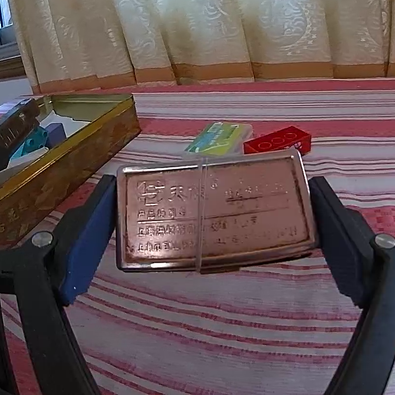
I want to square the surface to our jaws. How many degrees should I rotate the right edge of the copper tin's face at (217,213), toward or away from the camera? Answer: turn it away from the camera by 3°
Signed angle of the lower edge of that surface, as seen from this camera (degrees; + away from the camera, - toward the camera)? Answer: -18
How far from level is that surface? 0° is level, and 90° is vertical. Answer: 31°
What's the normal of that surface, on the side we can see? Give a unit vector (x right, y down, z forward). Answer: [-0.09, -0.36, -0.93]
